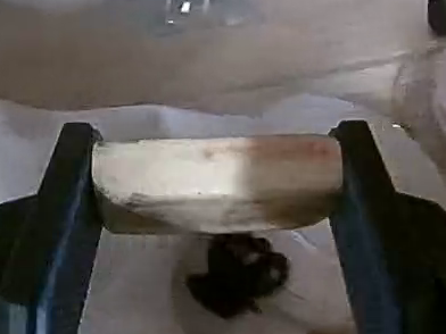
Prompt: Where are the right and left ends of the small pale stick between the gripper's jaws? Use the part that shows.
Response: (343, 176) and (90, 193)

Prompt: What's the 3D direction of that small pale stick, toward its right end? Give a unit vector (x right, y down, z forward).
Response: [1.00, -0.07, 0.04]

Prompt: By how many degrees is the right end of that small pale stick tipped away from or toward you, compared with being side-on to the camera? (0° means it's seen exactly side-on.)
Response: away by 2°

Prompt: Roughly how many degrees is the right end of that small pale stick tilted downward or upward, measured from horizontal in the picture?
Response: up by 4°

